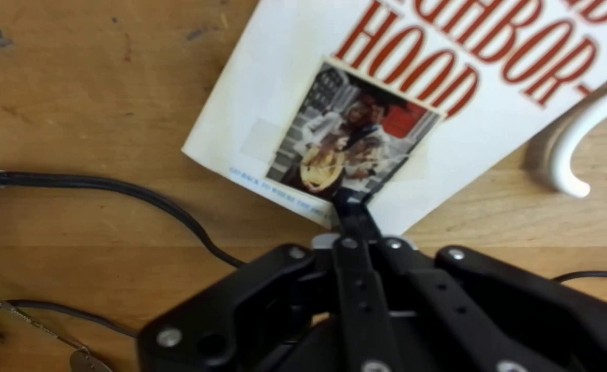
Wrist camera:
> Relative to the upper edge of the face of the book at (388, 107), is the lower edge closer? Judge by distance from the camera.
No.
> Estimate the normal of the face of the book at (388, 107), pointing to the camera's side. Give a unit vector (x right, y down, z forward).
x=-0.03, y=0.55, z=-0.83
